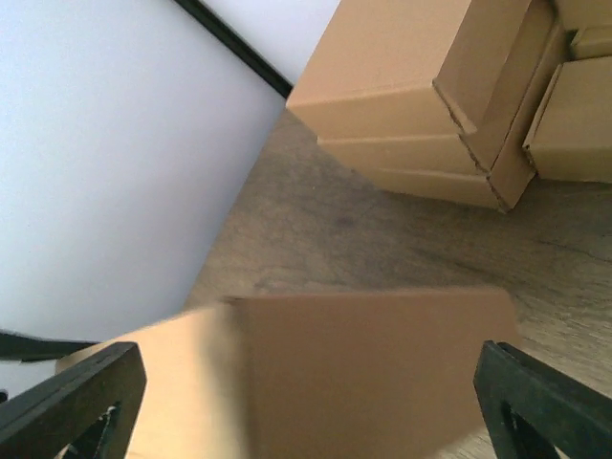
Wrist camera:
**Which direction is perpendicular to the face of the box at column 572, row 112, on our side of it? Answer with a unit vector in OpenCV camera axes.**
x=-0.68, y=-0.39, z=-0.62

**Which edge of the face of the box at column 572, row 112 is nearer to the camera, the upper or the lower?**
lower

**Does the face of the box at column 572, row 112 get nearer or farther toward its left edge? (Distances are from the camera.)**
farther

